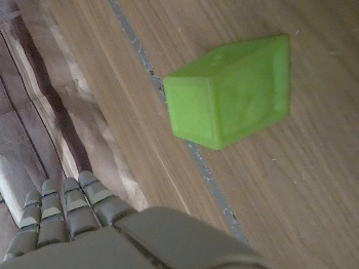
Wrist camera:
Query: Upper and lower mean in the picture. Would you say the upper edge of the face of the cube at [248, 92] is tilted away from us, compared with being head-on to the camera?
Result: no
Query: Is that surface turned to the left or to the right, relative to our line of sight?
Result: to the right
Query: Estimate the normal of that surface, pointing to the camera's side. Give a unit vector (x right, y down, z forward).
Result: [0.58, 0.19, -0.79]
